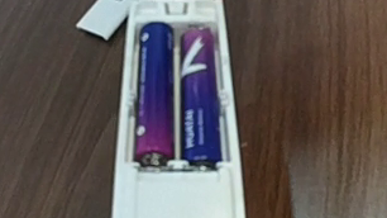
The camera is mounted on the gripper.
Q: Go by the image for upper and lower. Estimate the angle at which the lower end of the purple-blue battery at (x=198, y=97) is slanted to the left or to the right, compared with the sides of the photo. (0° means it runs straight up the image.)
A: Right by 2 deg.
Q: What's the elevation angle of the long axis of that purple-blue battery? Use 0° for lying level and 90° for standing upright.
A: 1 deg.
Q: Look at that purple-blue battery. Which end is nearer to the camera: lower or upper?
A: Lower.
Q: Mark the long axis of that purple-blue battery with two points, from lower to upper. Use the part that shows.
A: (x=201, y=167) and (x=196, y=28)
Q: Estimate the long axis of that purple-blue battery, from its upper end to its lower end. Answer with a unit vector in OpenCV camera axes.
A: x=0.02, y=0.83, z=-0.56
